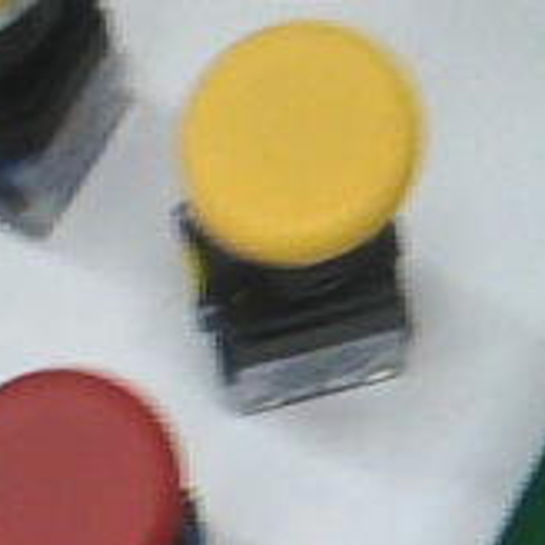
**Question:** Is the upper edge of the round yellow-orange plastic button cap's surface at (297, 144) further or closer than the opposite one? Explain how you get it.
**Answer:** Normal (right, down, forward): [-0.07, -0.41, -0.91]
Result: further

